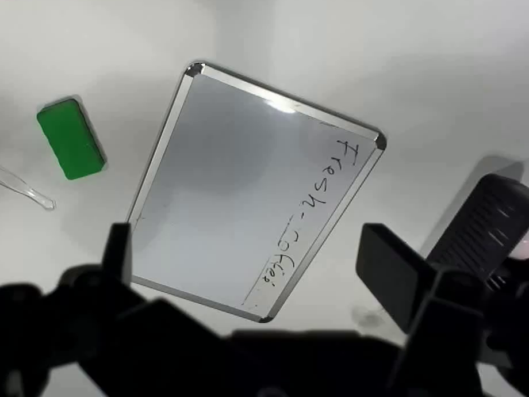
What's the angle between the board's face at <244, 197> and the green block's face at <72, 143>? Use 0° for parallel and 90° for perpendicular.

3°

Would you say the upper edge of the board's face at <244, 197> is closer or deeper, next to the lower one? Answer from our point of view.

closer

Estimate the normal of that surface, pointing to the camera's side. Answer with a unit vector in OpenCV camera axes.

[0.14, 0.48, -0.87]

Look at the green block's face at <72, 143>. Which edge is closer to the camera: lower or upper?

upper

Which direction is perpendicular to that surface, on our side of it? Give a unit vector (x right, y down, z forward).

[0.18, 0.45, -0.87]

